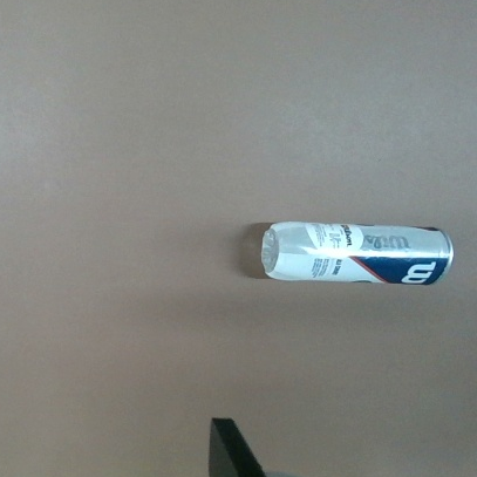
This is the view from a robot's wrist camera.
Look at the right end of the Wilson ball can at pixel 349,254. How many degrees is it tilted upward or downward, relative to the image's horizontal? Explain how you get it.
Ends: right 453,257; left 261,251
Result: down by 2°
